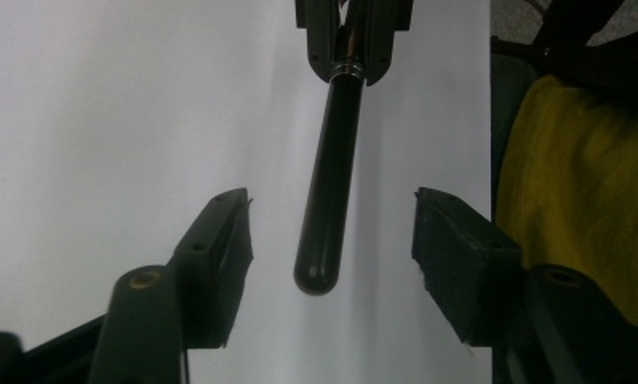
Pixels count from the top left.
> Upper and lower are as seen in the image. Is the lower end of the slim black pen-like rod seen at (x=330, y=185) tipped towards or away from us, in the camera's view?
towards
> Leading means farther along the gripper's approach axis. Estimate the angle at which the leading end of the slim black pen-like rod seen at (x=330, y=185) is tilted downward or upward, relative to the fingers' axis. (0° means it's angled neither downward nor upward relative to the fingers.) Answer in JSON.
{"direction": "up", "degrees": 41}
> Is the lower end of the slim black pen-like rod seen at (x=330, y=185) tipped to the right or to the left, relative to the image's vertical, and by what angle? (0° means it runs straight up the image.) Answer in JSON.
{"direction": "left", "degrees": 9}
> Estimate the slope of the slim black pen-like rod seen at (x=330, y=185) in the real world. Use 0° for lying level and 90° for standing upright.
16 deg
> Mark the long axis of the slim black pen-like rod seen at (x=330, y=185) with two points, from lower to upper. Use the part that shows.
(x=312, y=294) and (x=347, y=74)
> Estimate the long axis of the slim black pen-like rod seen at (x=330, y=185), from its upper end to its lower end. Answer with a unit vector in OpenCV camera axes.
(-0.15, 0.84, -0.52)
